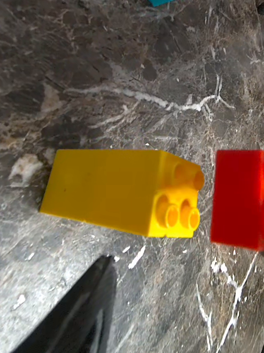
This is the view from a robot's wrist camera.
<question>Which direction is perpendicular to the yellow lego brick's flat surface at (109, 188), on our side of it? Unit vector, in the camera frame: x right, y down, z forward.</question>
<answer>(-0.70, -0.16, -0.70)</answer>
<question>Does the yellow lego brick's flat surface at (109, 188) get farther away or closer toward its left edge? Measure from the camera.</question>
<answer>Farther away</answer>
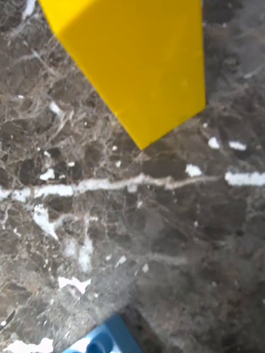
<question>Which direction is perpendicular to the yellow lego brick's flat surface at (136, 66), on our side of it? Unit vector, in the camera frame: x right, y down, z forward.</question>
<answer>(0.41, 0.86, -0.30)</answer>
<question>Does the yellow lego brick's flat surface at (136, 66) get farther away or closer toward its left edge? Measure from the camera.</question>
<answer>Closer</answer>
